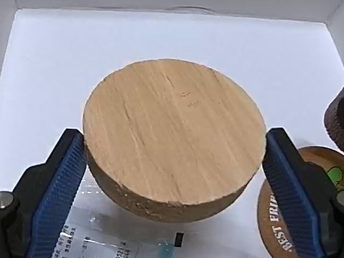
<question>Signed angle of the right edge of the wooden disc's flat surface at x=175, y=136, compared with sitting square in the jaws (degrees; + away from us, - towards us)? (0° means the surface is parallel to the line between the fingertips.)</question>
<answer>6</answer>
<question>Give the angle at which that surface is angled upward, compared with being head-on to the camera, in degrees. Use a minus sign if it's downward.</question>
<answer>35</answer>
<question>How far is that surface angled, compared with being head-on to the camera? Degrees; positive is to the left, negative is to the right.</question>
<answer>-9</answer>
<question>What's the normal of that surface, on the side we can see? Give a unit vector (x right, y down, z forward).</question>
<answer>[0.12, -0.59, -0.80]</answer>
